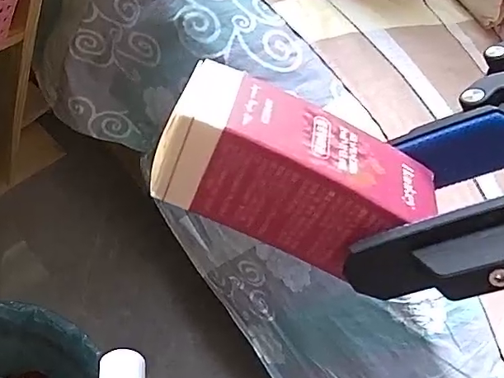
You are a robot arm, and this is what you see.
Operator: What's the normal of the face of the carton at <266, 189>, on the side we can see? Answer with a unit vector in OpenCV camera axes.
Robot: (-0.13, 0.54, -0.83)
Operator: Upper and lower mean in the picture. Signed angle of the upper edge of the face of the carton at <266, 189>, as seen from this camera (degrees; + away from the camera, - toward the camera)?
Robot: -33
